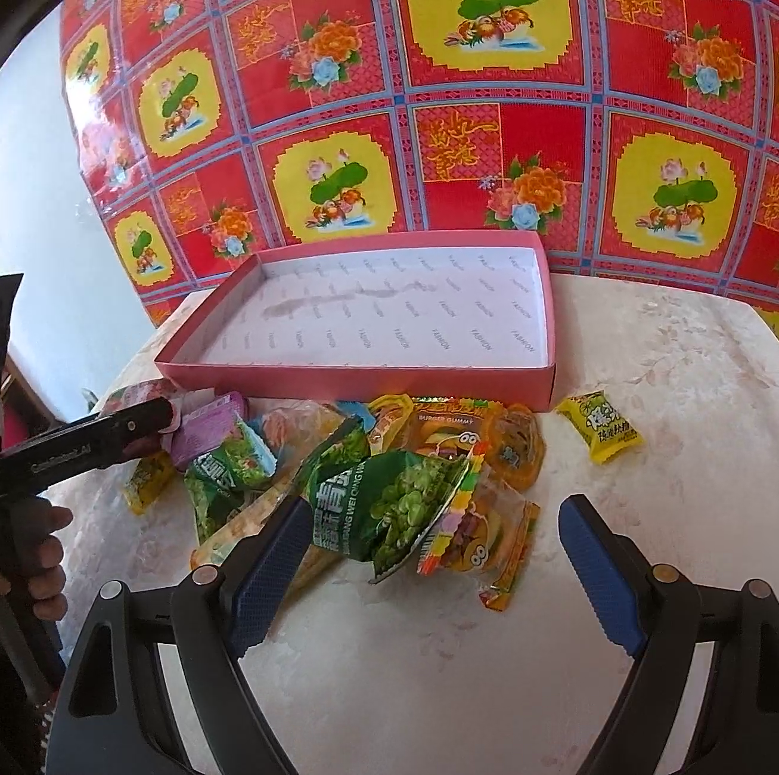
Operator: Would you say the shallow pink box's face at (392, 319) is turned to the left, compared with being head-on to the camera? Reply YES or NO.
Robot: YES
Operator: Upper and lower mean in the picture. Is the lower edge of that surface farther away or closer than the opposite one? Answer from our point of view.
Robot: Closer
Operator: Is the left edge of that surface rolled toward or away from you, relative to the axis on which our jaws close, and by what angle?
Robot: 6 deg away
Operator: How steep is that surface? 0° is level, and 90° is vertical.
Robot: 0 deg
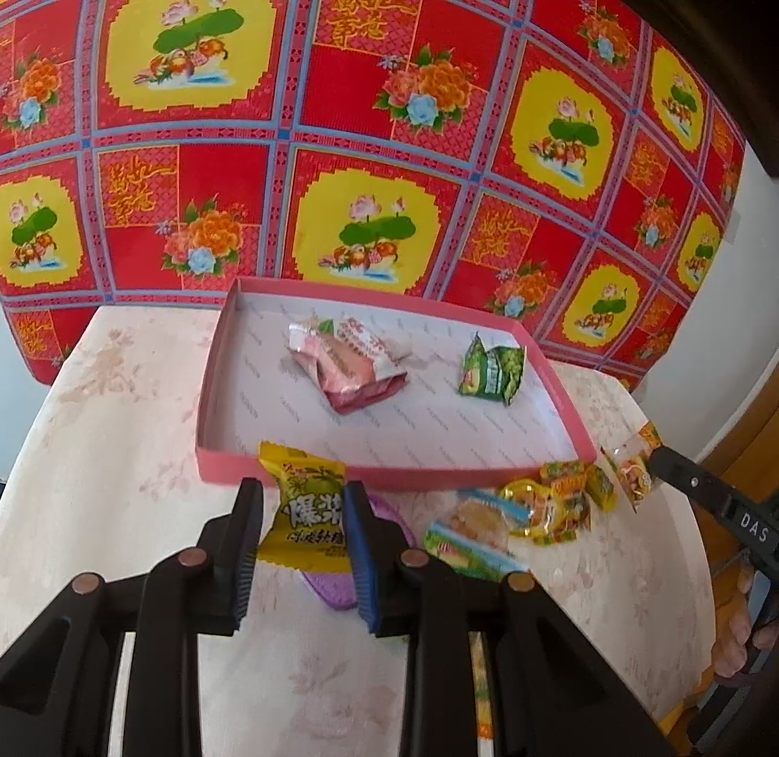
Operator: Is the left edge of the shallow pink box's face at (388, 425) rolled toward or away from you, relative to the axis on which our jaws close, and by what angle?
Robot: 7 deg toward
